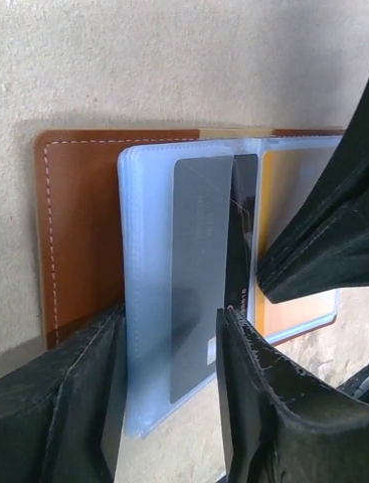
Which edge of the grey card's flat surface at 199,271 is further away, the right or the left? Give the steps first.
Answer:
Normal (right, down, forward): (0.75, 0.19, -0.63)
Result: Right.
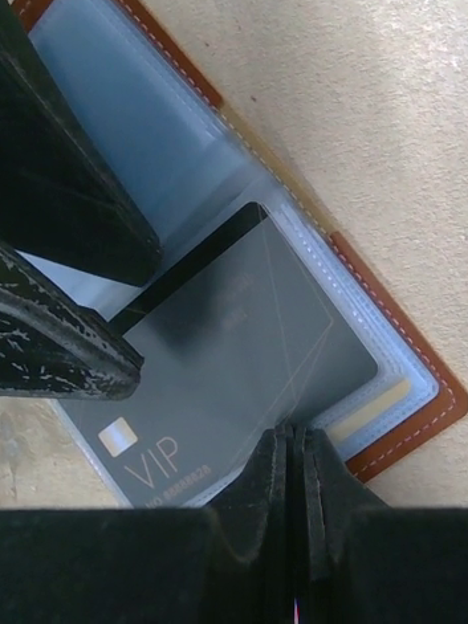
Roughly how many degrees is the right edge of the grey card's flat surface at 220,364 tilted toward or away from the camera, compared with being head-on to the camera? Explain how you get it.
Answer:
Normal (right, down, forward): (-0.33, 0.14, -0.93)
Result: 21° toward.
